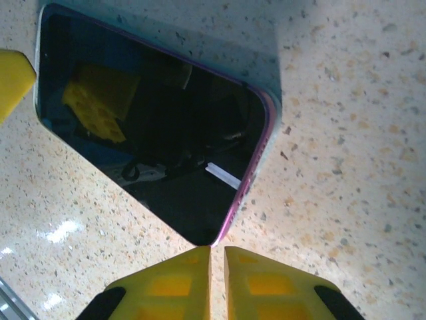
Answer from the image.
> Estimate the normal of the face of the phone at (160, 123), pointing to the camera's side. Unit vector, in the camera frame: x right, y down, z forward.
(-0.46, 0.17, -0.87)
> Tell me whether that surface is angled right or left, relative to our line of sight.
Left
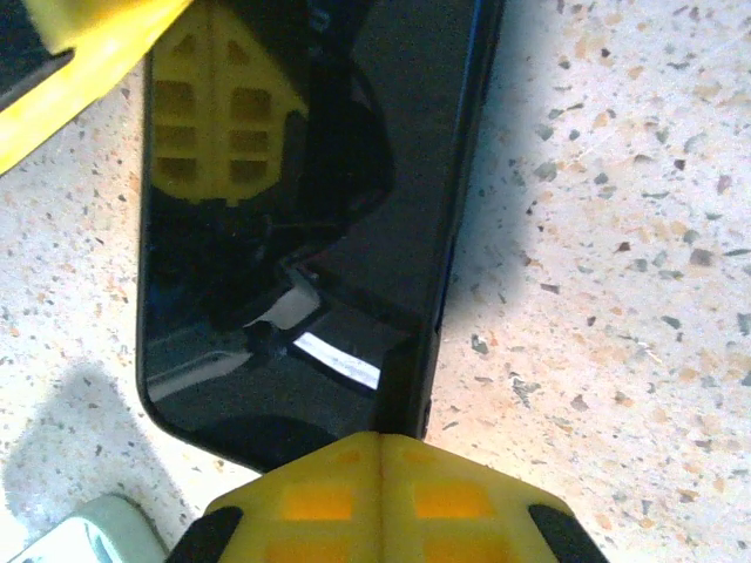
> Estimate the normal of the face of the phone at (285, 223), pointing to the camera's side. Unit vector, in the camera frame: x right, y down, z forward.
(-0.33, 0.16, -0.93)
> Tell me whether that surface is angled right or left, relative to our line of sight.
Left
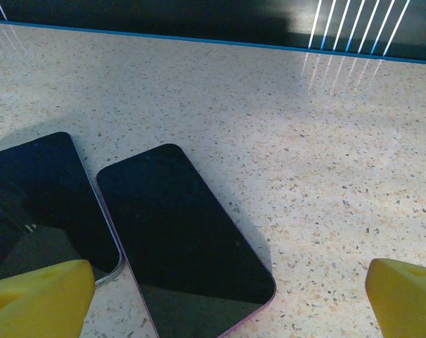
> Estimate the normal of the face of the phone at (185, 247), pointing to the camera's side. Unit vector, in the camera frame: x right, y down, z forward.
(0.00, -0.67, -0.74)
